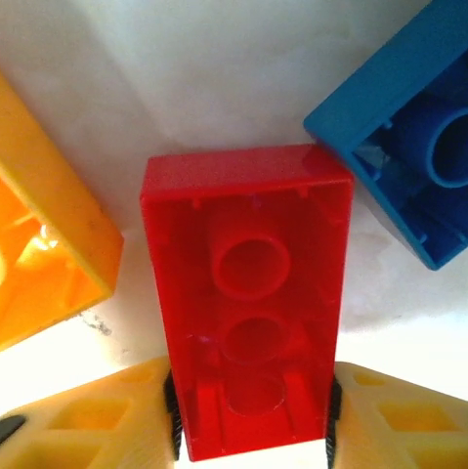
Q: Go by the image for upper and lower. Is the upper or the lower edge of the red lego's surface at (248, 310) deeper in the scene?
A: lower
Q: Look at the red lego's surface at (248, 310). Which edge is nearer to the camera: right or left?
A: left
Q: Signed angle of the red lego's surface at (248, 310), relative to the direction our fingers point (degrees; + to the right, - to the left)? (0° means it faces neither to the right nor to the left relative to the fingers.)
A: 8
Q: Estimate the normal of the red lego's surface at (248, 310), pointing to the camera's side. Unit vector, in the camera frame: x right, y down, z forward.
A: [0.09, 0.42, -0.90]
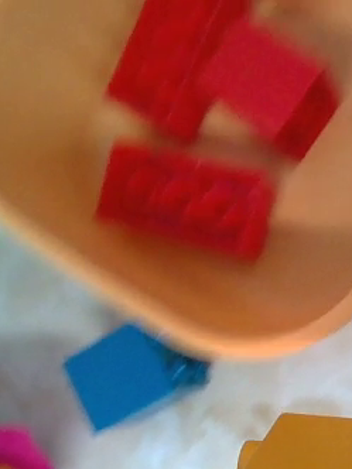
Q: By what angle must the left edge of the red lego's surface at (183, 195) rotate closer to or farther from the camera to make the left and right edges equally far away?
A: turn it 25° closer to the camera
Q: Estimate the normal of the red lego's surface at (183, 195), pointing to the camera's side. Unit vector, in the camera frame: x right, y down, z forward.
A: [-0.43, -0.09, -0.90]
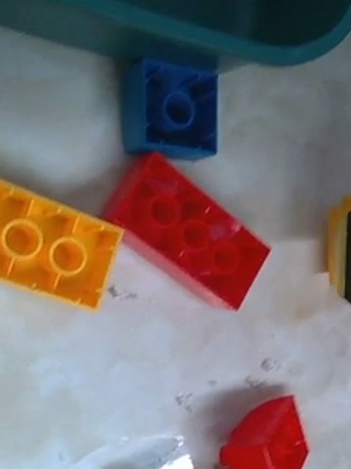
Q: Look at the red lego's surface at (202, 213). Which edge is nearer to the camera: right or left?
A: left
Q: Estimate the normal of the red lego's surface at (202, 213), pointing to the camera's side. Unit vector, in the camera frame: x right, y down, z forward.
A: [0.35, 0.02, -0.94]
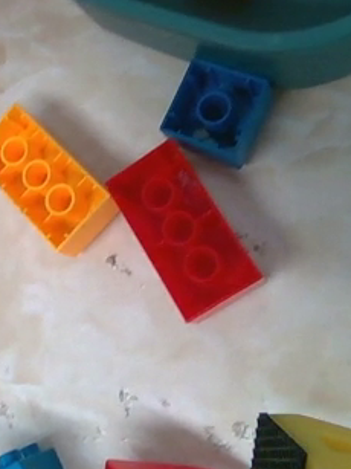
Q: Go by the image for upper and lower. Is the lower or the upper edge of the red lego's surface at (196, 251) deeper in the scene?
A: upper
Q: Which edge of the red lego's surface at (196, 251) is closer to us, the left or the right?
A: right
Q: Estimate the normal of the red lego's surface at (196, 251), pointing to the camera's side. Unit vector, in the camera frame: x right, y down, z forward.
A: [-0.27, -0.19, -0.94]
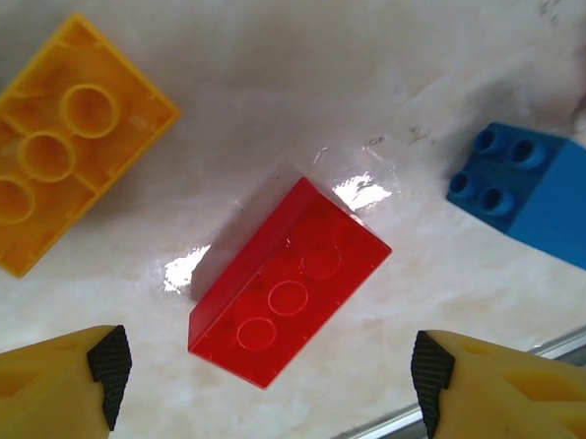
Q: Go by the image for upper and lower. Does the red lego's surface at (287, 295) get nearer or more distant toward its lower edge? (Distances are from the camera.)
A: more distant
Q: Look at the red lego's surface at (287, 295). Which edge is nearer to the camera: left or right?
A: left
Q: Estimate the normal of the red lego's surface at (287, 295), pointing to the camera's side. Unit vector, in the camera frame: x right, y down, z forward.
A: [0.22, 0.36, -0.91]
